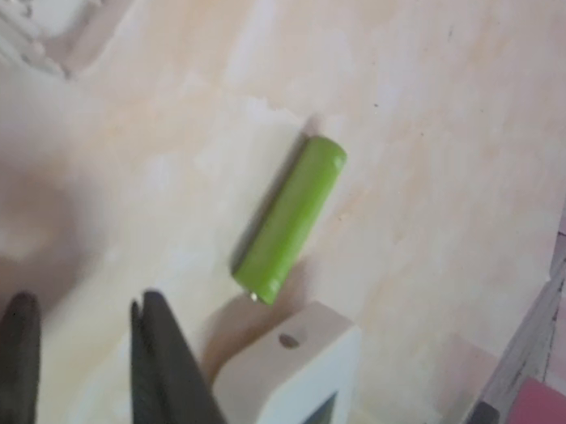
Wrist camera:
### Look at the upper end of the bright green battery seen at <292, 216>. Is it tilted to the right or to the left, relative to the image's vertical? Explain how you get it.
Ends: upper <331, 140>; lower <252, 295>
Result: To the right.

